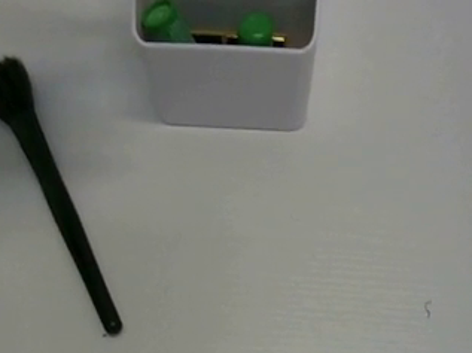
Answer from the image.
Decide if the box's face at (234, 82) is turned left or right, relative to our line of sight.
Left
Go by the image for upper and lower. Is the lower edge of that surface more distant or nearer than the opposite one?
More distant
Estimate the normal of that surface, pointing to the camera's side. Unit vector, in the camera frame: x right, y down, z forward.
(-0.09, 0.88, -0.47)
